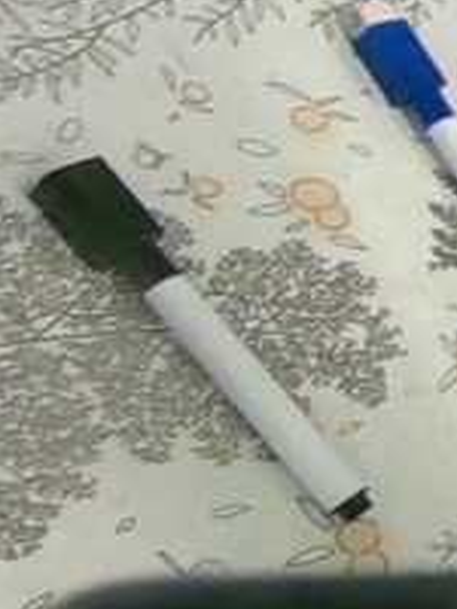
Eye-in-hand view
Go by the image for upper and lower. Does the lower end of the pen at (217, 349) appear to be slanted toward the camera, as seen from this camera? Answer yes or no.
yes
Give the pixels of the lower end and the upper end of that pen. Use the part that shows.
(361, 513) and (58, 169)
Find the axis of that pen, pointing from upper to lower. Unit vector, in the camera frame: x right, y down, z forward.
x=0.57, y=0.80, z=-0.17
